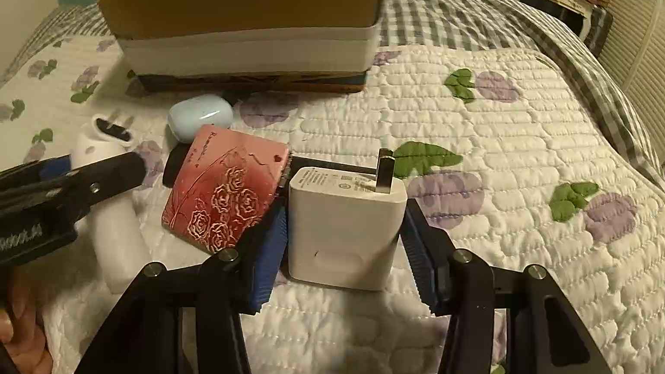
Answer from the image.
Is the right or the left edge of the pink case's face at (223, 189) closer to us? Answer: Right.
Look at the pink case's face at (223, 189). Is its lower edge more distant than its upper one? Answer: No.
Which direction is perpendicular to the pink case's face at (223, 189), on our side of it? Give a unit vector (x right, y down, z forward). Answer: x=-0.11, y=-0.32, z=-0.94
